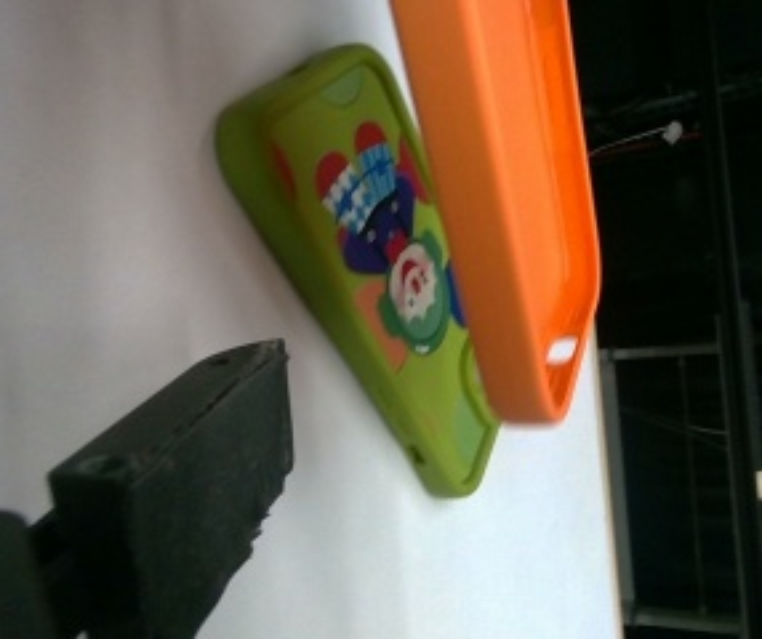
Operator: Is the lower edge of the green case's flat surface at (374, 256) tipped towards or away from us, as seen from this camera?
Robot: towards
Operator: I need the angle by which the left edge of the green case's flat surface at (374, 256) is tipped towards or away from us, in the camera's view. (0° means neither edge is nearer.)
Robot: towards by 55°
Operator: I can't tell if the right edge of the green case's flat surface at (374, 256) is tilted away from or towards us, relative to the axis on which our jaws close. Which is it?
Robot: away
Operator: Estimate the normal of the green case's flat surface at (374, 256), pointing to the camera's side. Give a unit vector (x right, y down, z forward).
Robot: (0.81, -0.09, -0.58)
